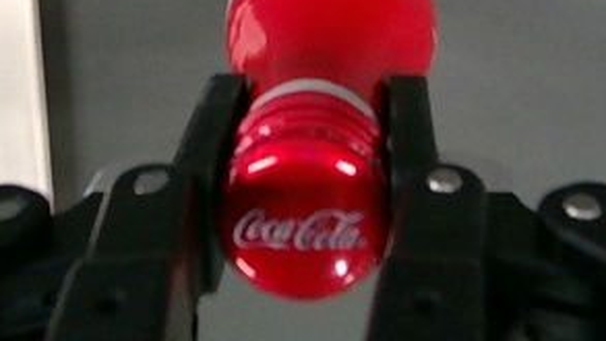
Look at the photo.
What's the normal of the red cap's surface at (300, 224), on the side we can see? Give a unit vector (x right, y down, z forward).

x=-0.03, y=0.53, z=-0.85

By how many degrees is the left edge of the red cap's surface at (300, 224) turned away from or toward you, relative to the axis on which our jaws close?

2 deg toward me

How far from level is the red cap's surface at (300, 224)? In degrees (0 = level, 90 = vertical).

3 deg

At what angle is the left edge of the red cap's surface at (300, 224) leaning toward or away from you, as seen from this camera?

2 deg away from me

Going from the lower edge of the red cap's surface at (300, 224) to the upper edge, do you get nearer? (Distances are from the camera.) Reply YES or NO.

YES

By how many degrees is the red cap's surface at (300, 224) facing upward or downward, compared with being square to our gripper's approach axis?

3 deg downward

